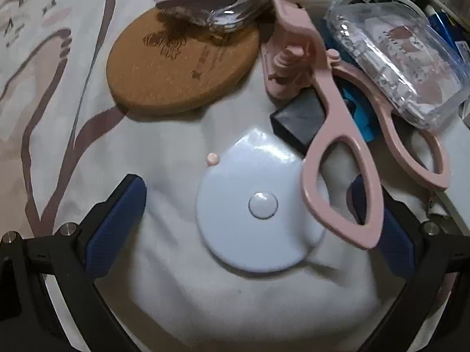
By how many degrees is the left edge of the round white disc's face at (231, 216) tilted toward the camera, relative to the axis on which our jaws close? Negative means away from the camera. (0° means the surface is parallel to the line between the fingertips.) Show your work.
Normal (right, down, forward): x=-0.20, y=-0.21, z=-0.96
Line between the fingertips: x=1.00, y=0.01, z=-0.03
Result: -10
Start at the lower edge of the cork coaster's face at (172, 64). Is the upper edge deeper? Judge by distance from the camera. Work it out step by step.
Normal (right, down, forward): x=-0.14, y=-0.23, z=-0.96
Result: Yes.
